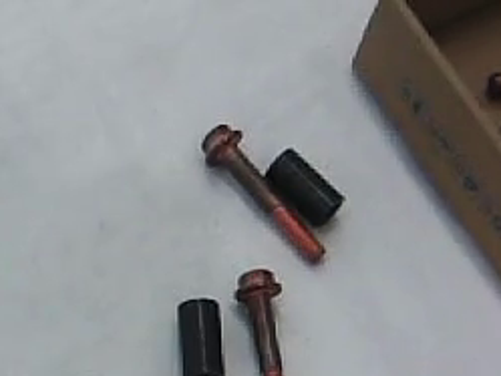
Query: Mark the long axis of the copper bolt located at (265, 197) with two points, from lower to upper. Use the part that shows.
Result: (320, 259) and (209, 132)
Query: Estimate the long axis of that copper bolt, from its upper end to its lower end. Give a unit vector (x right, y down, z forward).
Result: (0.65, 0.72, -0.23)
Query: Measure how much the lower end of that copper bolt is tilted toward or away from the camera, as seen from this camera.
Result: 12 deg toward
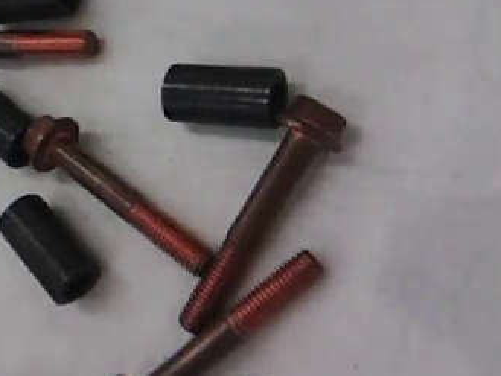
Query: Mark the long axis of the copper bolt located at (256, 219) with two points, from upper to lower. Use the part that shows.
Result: (324, 105) and (190, 331)
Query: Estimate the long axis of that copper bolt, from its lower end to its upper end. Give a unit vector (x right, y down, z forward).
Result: (0.50, -0.86, -0.05)
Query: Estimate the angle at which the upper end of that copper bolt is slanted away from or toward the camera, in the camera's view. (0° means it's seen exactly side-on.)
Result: 5 deg toward
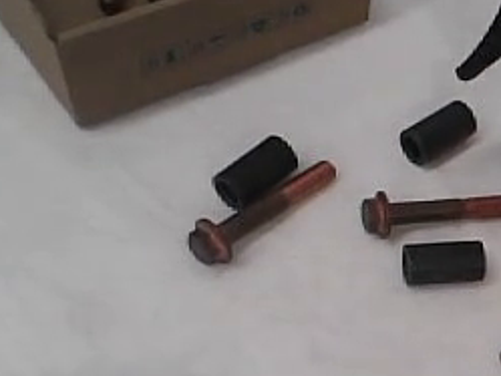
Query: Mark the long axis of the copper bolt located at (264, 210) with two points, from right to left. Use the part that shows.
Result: (333, 167) and (194, 254)
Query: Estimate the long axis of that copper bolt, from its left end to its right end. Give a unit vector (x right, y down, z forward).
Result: (0.74, -0.48, 0.47)
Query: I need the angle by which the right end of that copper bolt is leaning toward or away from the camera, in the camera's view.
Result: 28 deg away
